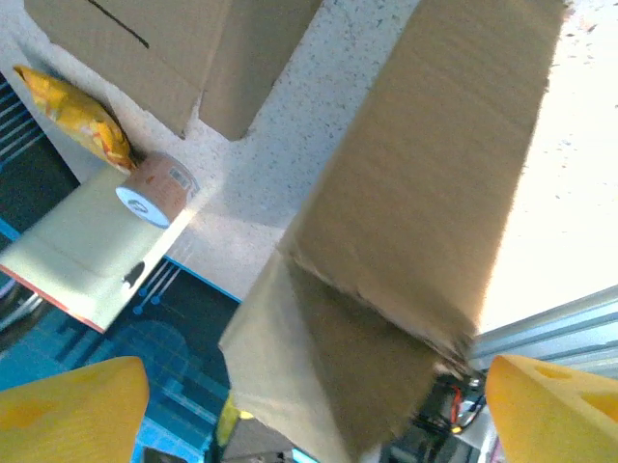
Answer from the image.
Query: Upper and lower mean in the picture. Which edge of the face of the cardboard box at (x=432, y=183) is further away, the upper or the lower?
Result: upper
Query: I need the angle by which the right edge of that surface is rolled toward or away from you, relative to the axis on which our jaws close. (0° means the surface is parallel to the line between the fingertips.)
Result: away by 17 deg
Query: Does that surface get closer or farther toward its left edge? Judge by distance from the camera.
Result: closer
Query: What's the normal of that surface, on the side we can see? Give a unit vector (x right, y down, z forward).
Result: (0.27, -0.28, -0.92)
